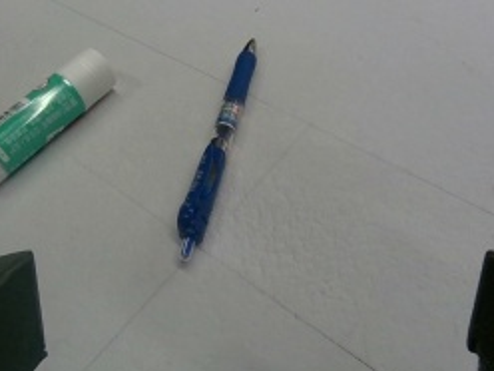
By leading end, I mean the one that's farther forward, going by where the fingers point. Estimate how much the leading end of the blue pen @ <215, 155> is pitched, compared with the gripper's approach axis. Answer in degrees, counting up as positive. 42
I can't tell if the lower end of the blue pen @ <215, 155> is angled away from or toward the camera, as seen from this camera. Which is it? toward
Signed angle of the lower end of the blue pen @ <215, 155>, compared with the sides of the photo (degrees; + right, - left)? -19
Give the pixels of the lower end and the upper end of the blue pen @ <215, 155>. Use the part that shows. <179, 259> and <255, 41>
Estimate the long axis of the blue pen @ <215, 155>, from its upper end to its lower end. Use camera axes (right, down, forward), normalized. (-0.22, 0.77, -0.61)
